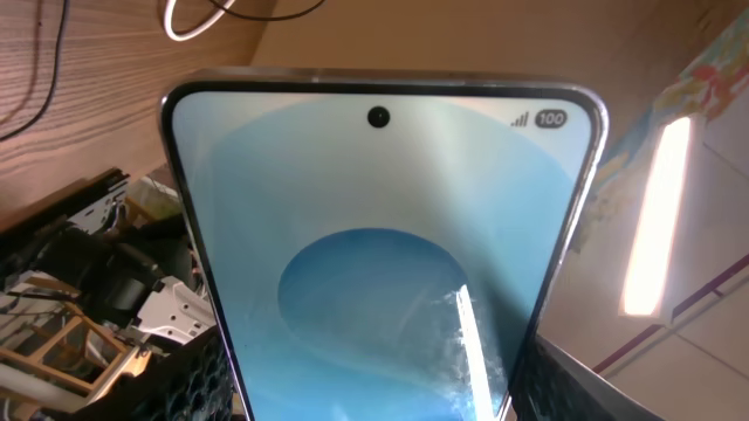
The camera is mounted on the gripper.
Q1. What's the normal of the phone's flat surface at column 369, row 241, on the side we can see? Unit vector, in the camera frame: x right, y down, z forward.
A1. [-0.02, 0.47, -0.88]

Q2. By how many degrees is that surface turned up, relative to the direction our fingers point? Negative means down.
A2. -2

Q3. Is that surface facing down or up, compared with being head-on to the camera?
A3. Down

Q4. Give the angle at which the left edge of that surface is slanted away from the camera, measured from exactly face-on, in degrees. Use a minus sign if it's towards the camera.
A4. 2

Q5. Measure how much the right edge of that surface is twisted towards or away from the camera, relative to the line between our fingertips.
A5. Towards the camera by 1°

